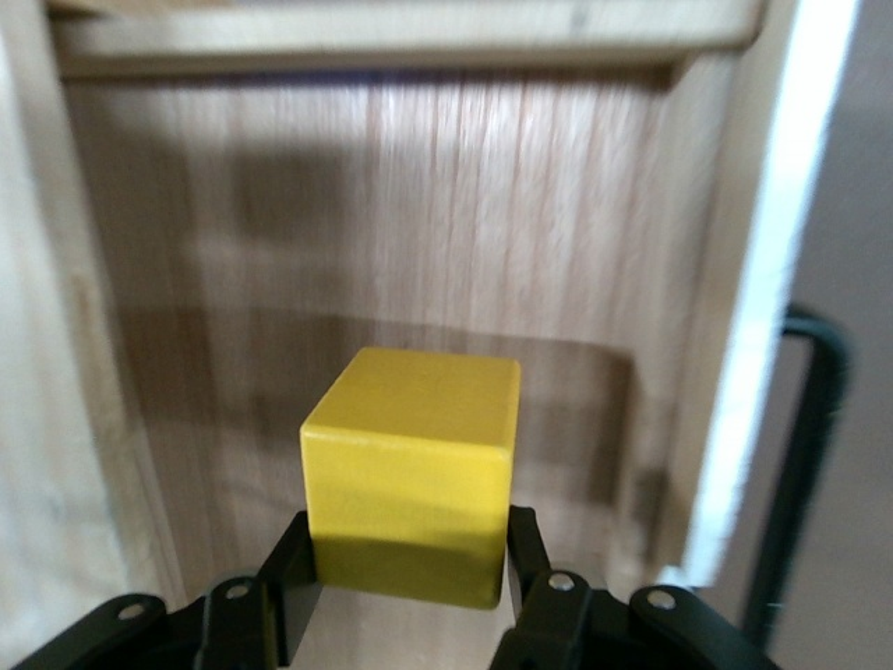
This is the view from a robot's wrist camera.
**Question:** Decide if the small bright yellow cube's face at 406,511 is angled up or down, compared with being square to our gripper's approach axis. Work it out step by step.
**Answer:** Normal (right, down, forward): [-0.14, 0.34, -0.93]
Fingers: [0.00, -0.11, 0.99]
Result: Down

